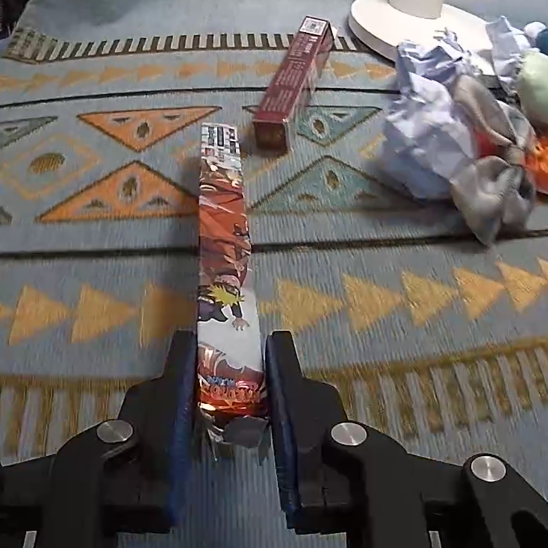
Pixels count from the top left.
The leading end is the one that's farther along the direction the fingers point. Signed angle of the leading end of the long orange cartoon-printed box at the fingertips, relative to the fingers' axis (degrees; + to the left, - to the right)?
2
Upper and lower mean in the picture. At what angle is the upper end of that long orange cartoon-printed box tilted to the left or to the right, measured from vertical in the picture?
3° left
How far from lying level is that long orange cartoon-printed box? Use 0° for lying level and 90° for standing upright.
11°
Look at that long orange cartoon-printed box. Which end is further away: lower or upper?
upper
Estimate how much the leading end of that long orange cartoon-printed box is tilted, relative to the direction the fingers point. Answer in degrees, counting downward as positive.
-22
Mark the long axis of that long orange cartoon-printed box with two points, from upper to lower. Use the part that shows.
(216,122) and (236,445)
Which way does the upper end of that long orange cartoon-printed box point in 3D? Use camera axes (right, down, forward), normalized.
x=-0.12, y=-0.68, z=0.72
